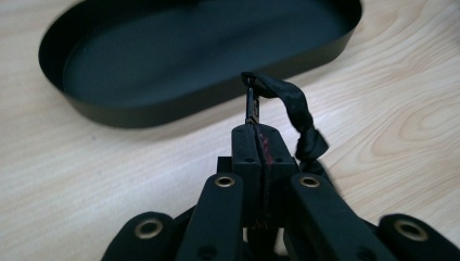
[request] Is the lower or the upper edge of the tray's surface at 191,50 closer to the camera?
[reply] Lower.
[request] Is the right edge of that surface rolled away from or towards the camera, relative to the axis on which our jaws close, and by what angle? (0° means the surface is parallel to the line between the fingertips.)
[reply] 1° away.
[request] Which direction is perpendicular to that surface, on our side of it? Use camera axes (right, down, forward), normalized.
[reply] x=0.02, y=-0.50, z=-0.86
